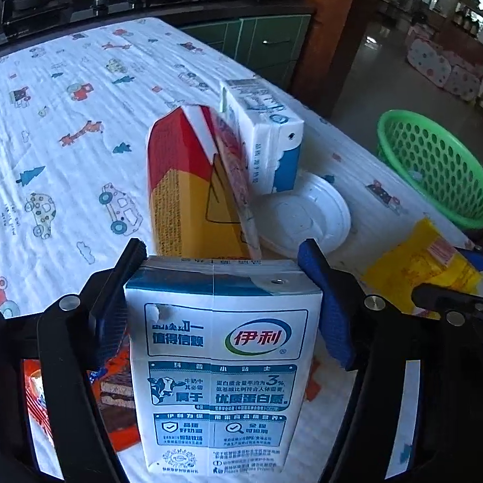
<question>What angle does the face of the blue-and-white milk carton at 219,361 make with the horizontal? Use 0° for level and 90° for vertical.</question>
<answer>39°</answer>
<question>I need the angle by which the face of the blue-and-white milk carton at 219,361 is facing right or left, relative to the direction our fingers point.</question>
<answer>0°</answer>
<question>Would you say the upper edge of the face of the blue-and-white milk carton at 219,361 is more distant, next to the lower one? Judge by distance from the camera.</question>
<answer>No</answer>
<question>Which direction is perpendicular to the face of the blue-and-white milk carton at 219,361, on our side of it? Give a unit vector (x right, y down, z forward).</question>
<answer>x=0.08, y=0.14, z=-0.99</answer>
